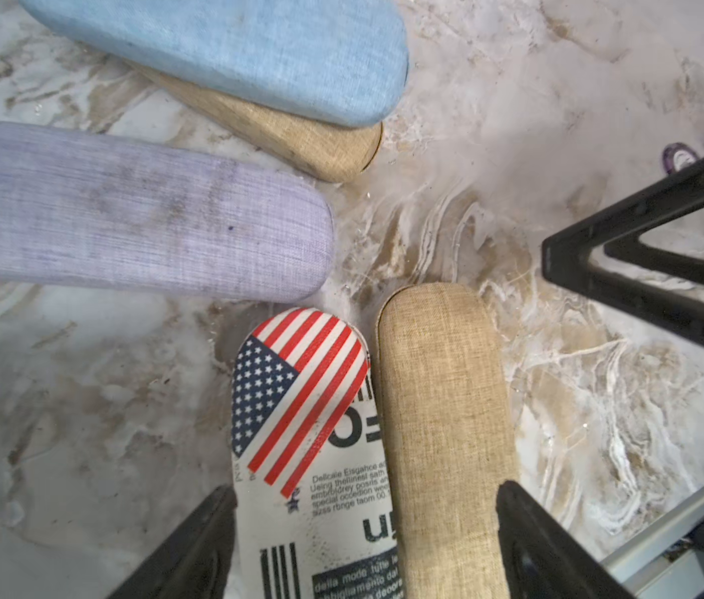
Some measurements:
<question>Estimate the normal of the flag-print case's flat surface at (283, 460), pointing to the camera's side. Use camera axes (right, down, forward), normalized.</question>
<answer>(0.21, -0.26, -0.94)</answer>
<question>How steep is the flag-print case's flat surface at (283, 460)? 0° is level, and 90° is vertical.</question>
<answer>2°</answer>
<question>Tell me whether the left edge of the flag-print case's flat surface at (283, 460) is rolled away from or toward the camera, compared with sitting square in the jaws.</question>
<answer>toward the camera</answer>
